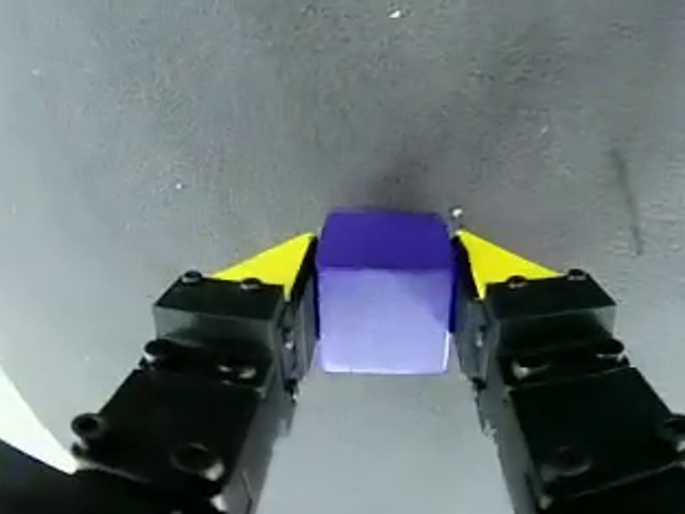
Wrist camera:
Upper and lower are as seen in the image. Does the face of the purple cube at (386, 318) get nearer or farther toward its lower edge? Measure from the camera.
farther

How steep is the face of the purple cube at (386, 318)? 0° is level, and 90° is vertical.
5°

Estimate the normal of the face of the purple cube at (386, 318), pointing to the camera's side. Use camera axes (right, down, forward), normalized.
[-0.12, 0.48, -0.87]

